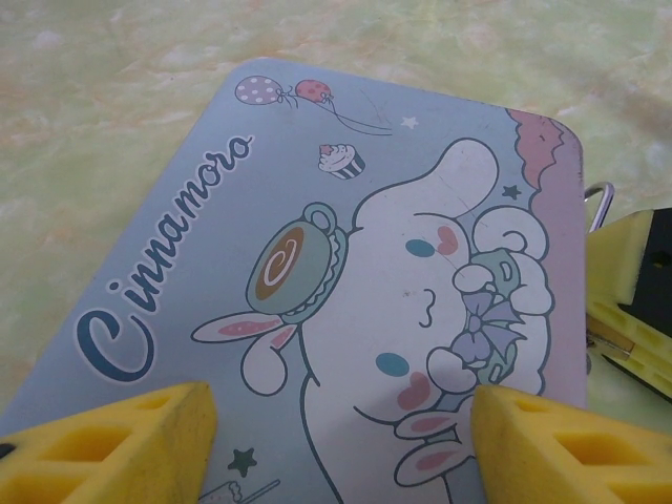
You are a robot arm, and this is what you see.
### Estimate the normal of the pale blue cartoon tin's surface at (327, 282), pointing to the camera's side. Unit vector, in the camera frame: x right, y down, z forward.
(0.03, -0.49, -0.87)

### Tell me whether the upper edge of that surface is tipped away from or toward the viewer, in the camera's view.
away from the viewer

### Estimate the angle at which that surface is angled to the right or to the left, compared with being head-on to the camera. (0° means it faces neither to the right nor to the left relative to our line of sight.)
1 degree to the right

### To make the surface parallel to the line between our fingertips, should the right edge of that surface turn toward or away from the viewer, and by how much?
turn it 2 degrees toward the viewer

